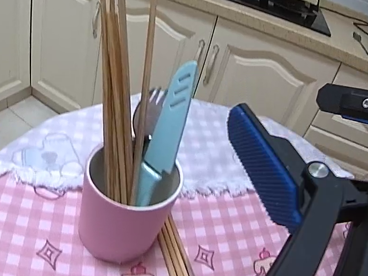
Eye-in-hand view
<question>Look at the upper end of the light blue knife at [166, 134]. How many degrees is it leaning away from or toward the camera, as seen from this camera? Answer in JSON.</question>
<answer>{"direction": "toward", "degrees": 15}</answer>
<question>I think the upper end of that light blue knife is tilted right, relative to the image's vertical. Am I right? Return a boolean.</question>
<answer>true</answer>
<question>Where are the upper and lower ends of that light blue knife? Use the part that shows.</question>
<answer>[190, 59] and [139, 206]</answer>
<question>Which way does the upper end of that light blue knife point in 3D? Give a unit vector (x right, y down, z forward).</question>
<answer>(0.31, -0.92, -0.24)</answer>
